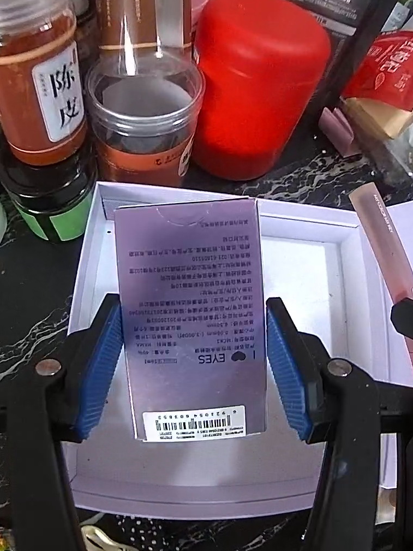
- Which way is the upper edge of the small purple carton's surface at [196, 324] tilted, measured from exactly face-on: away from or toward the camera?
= toward
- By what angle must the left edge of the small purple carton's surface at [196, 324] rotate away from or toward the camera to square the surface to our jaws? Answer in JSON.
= {"turn": "none", "degrees": 0}
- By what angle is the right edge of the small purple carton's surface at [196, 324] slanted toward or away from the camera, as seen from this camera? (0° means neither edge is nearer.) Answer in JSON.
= {"direction": "away", "degrees": 2}
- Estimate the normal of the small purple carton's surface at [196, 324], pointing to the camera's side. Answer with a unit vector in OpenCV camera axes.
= x=0.06, y=0.08, z=-0.99
